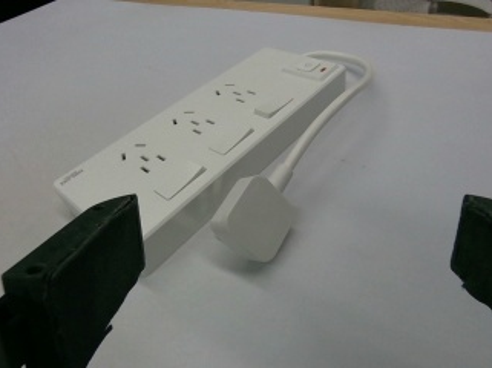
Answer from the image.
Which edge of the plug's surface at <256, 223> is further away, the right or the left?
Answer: The right edge.
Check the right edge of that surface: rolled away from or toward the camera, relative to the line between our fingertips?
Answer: Away from the camera.
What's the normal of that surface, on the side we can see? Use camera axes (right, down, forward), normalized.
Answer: x=0.57, y=-0.02, z=-0.82
